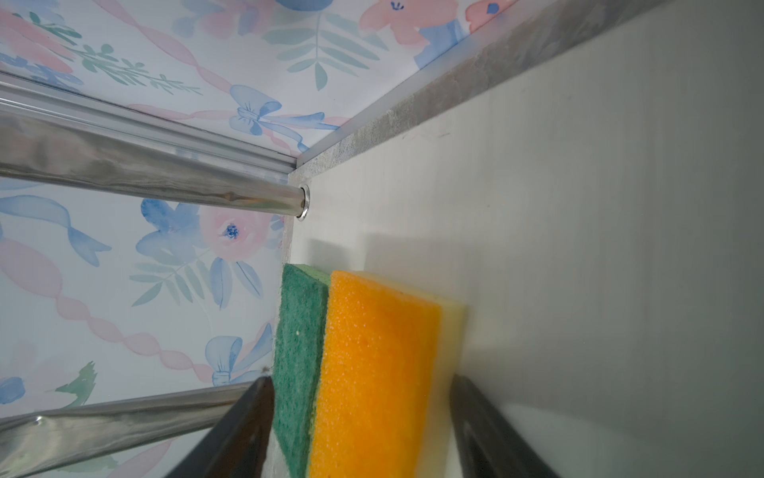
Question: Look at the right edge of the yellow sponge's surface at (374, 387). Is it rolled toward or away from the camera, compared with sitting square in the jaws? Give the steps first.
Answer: Normal (right, down, forward): (-0.73, -0.07, -0.68)
Line between the fingertips: (1.00, 0.00, 0.08)
Result: Toward

